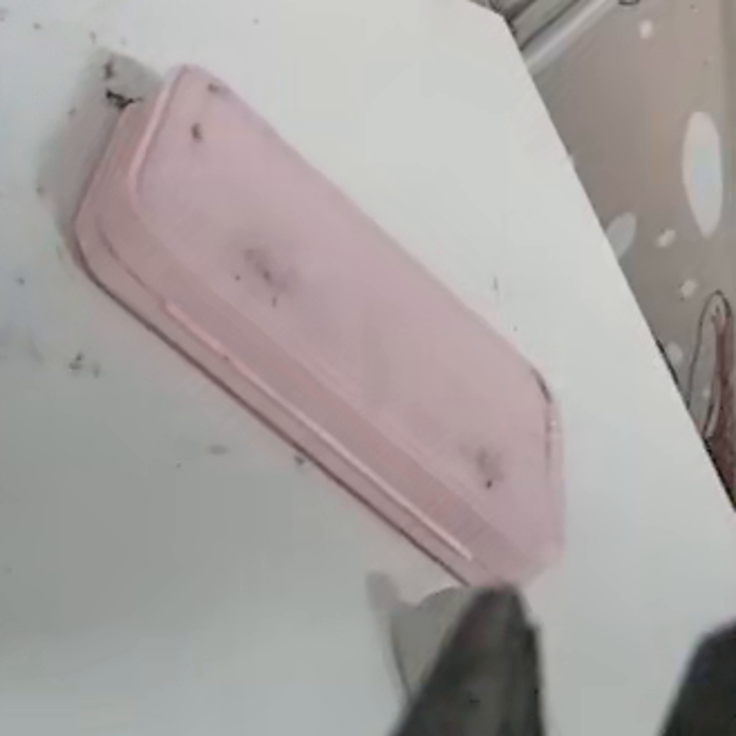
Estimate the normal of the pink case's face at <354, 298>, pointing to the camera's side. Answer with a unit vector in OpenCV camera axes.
(0.70, -0.51, -0.50)
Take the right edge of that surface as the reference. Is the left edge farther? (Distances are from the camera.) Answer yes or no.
No.
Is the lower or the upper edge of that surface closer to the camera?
Lower.
